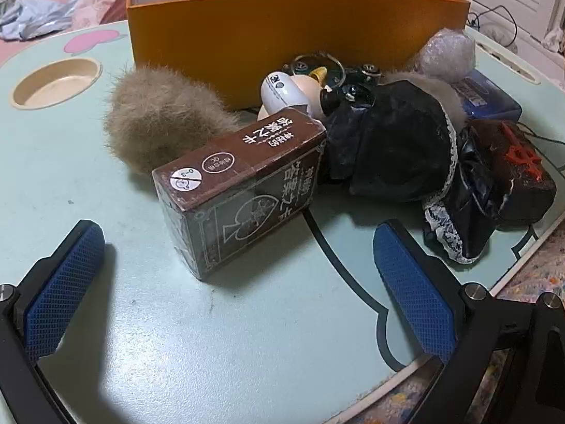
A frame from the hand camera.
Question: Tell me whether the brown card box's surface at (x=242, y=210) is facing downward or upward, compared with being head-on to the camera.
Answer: down

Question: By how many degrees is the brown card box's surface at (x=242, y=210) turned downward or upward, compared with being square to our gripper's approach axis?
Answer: 18° down

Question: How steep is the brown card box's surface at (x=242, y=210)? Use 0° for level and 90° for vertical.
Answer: 86°

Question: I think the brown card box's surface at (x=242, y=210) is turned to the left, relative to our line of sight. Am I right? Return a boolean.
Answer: false

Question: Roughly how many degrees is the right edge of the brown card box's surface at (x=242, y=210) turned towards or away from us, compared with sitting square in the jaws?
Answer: 36° away

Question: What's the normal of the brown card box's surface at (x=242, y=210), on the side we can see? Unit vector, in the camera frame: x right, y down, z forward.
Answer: (0.66, 0.59, -0.46)

